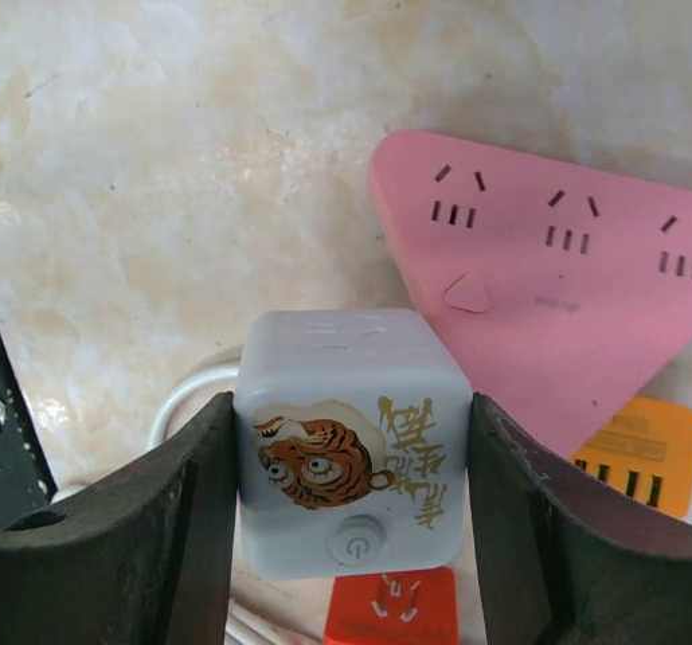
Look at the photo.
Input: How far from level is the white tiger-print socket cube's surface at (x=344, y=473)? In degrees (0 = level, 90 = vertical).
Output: 12 degrees
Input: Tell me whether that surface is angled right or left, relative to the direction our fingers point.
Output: right
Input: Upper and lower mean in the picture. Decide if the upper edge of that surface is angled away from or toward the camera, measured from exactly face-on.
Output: toward the camera
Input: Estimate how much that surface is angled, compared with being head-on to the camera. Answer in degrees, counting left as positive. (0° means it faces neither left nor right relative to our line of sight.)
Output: -6
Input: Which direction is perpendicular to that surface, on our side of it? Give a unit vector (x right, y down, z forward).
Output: x=0.09, y=0.29, z=-0.95
